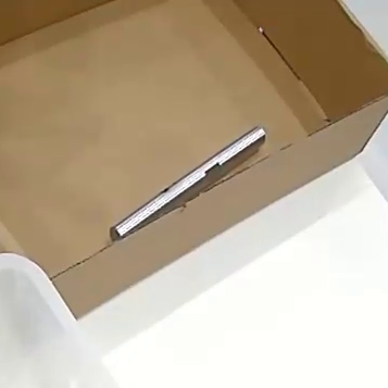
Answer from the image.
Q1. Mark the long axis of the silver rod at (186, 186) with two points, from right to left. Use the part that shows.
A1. (266, 132) and (112, 237)

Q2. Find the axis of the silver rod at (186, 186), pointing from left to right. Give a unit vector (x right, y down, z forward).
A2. [0.69, -0.42, 0.59]

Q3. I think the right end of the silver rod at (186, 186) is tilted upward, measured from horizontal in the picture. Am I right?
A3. yes

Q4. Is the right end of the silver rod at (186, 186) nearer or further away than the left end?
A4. further away

